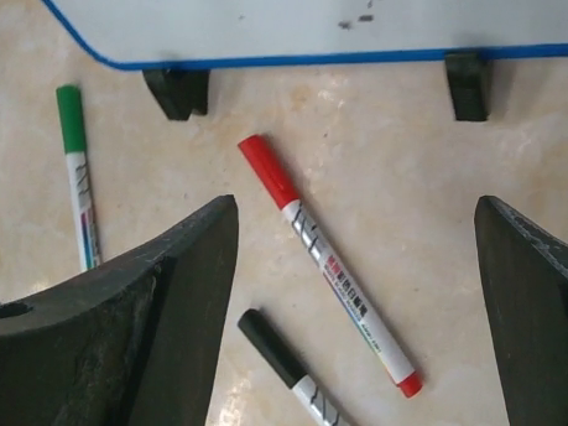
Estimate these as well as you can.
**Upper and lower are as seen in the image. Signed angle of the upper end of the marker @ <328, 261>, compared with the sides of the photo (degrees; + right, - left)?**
-34

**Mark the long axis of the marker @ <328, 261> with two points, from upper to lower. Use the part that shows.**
<246, 138> and <416, 393>

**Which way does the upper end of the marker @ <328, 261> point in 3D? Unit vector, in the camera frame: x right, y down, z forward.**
(-0.54, -0.82, 0.20)

